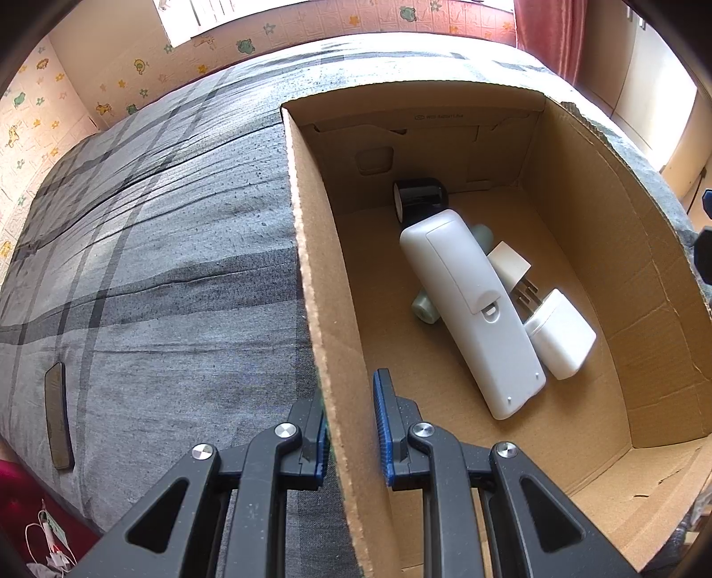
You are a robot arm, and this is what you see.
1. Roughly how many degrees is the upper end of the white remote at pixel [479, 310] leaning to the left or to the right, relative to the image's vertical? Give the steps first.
Ends: upper [423, 217]; lower [523, 409]
Result: 28° to the left
